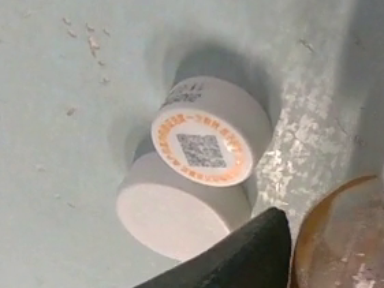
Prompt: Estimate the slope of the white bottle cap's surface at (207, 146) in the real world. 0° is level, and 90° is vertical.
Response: 1 degree

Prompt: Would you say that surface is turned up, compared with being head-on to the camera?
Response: nope

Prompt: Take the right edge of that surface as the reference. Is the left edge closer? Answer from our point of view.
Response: nope

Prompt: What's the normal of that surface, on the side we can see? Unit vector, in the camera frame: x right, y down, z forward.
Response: x=-0.38, y=0.65, z=-0.66

